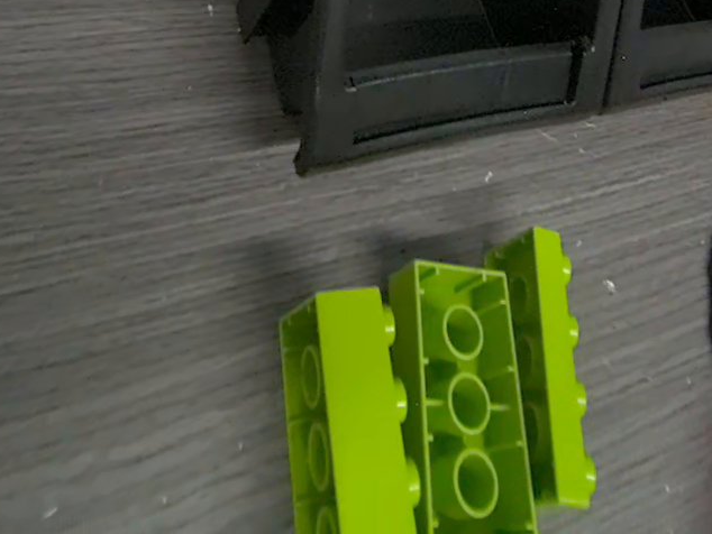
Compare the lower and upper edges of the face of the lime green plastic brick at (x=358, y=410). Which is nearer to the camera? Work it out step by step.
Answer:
Normal (right, down, forward): (0.39, -0.26, -0.88)
Result: The lower edge
